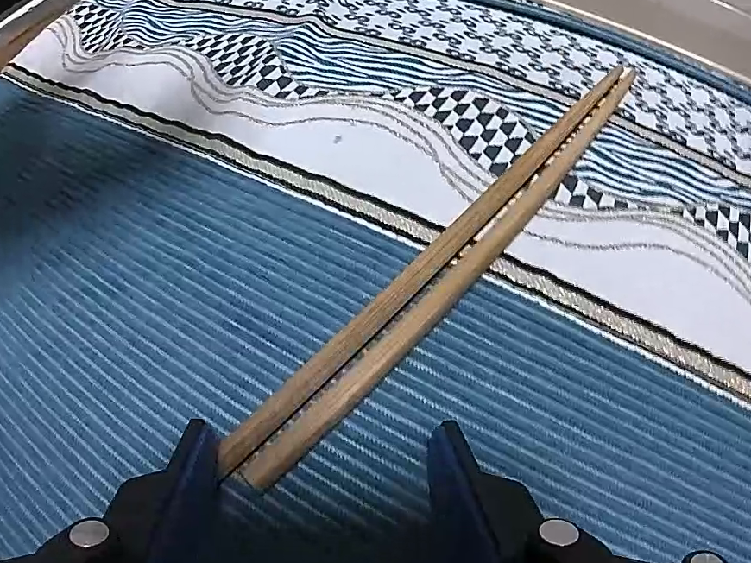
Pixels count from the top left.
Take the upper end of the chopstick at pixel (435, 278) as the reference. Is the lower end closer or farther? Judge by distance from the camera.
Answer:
Closer.
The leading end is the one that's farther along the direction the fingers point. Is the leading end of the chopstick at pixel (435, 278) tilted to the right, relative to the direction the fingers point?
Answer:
Yes.
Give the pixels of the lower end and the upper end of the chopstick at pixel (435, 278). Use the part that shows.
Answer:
(228, 480) and (631, 68)
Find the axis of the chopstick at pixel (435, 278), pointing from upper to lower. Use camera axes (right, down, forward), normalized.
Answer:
[-0.66, 0.62, -0.41]
